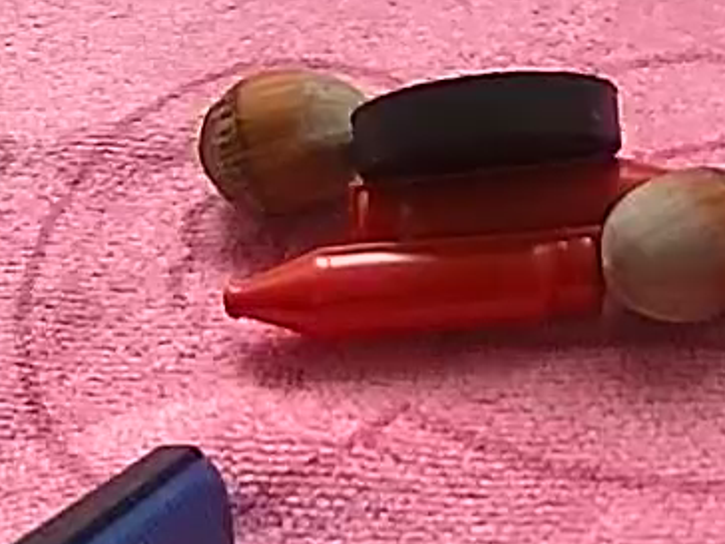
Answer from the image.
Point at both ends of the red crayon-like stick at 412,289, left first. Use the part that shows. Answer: 224,302 and 602,274
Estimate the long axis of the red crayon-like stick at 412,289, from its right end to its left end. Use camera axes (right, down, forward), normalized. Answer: (-0.99, 0.08, 0.08)
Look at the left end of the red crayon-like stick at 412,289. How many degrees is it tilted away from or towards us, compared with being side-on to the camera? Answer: away by 3 degrees
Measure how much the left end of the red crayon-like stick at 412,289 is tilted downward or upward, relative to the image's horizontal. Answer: down by 4 degrees
